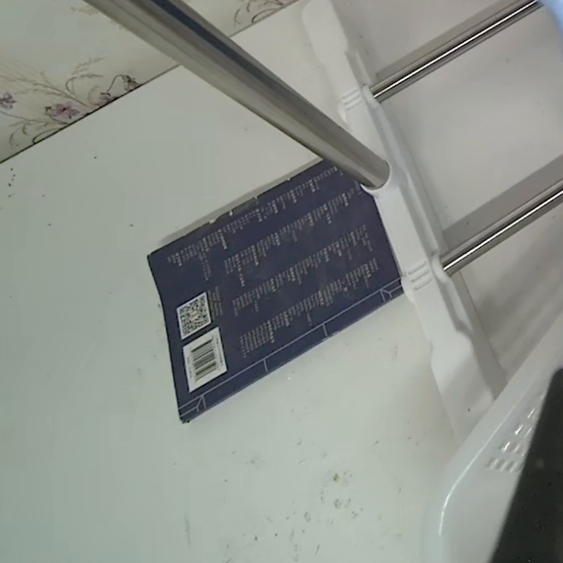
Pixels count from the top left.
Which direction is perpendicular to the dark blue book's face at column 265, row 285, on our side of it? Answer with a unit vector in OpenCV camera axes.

[-0.53, -0.14, -0.83]

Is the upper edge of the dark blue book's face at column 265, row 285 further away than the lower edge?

yes

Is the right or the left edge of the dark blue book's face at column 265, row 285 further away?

the left edge

